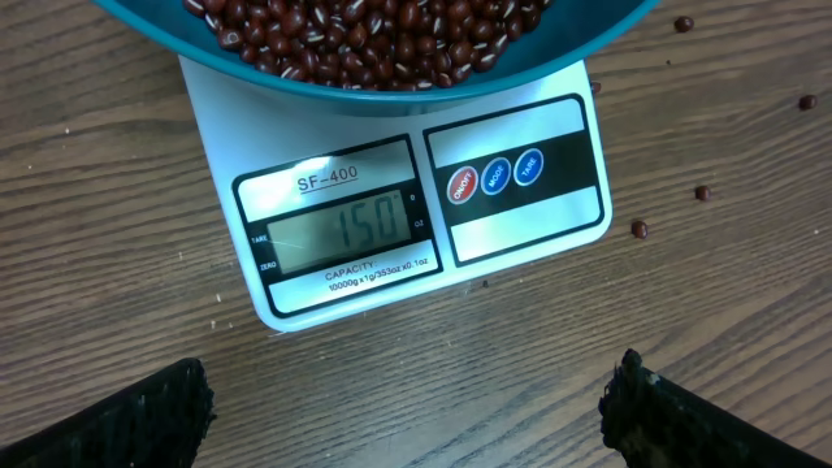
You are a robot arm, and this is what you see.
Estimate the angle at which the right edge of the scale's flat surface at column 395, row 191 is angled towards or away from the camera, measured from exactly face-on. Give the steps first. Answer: Normal (right, down, forward): (0.15, 0.10, -0.98)
Result: 6° away
